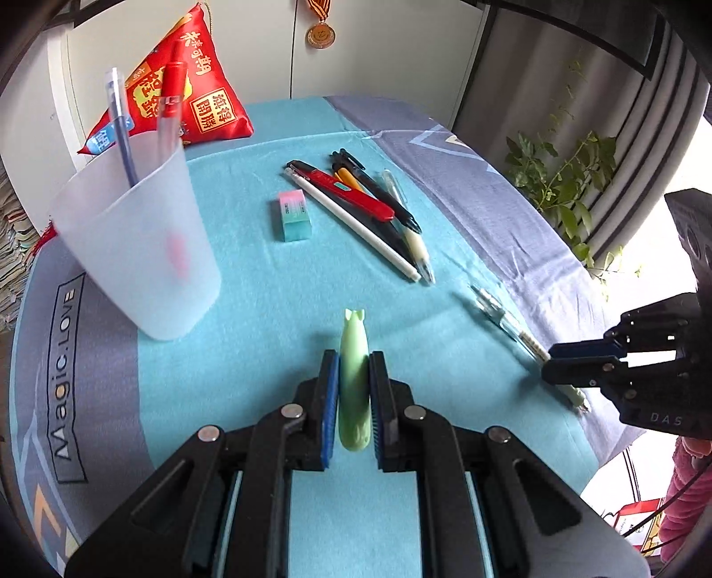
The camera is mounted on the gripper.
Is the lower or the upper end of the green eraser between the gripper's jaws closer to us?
Lower.
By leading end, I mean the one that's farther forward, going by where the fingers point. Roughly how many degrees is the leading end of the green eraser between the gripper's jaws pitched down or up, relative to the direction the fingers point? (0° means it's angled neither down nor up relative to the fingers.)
Up by 44 degrees.
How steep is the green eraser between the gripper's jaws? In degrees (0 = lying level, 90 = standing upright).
3 degrees.
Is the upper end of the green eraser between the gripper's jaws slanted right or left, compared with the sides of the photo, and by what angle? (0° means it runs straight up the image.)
Left by 1 degree.
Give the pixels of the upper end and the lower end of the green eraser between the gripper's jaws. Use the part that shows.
(353, 309) and (354, 451)
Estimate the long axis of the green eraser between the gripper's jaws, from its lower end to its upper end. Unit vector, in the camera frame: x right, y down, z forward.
(-0.01, -0.86, 0.51)
